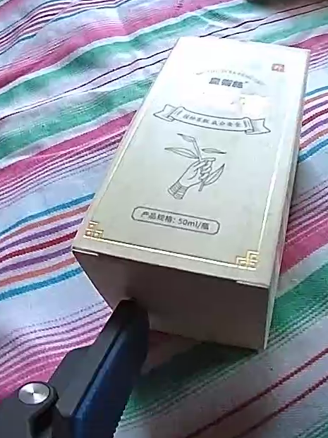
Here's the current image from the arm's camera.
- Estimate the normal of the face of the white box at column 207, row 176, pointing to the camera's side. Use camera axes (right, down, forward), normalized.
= x=-0.13, y=-0.55, z=-0.82
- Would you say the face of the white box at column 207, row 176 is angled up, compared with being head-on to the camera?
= yep
